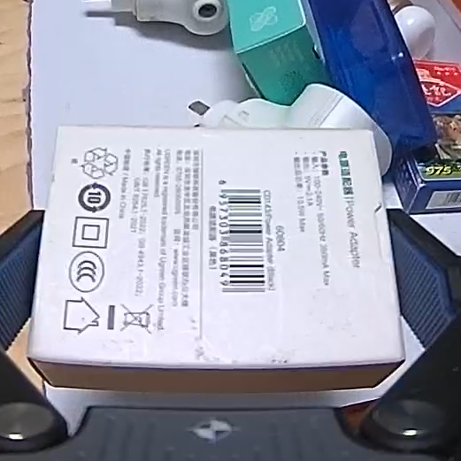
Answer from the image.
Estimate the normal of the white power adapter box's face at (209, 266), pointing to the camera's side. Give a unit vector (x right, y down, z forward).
(0.04, -0.48, -0.88)
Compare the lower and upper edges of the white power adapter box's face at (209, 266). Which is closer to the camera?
the lower edge
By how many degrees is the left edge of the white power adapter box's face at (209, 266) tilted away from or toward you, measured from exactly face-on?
toward me by 1 degree
